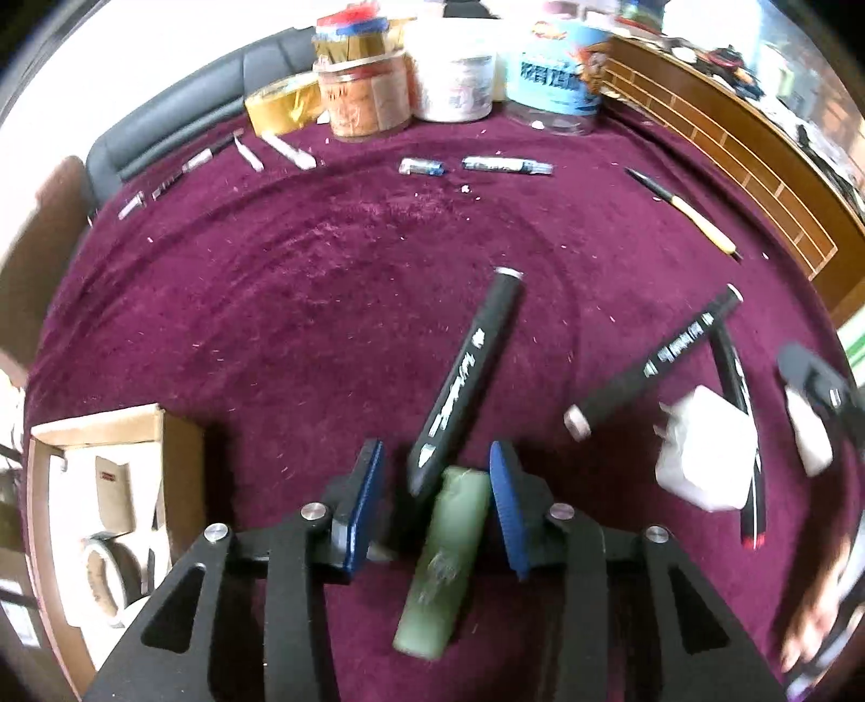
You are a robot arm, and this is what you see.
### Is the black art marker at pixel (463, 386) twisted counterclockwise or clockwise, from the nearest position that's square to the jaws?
clockwise

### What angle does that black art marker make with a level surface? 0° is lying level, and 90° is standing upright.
1°

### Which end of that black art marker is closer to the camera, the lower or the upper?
lower

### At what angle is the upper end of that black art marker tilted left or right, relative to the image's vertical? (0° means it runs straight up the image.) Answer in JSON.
{"direction": "right", "degrees": 24}

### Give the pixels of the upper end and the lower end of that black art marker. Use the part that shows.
(512, 269) and (410, 501)

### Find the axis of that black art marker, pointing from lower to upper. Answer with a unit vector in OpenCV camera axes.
x=0.41, y=-0.82, z=0.40

